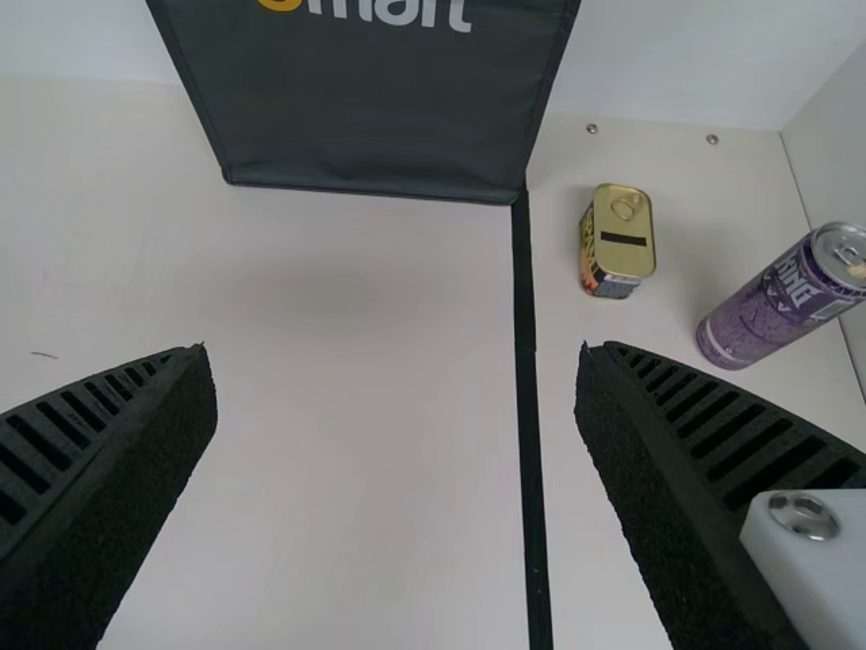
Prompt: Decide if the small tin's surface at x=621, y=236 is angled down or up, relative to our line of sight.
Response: up

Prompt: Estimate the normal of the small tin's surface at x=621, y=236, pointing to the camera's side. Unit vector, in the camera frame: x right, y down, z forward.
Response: (0.02, -0.43, -0.90)

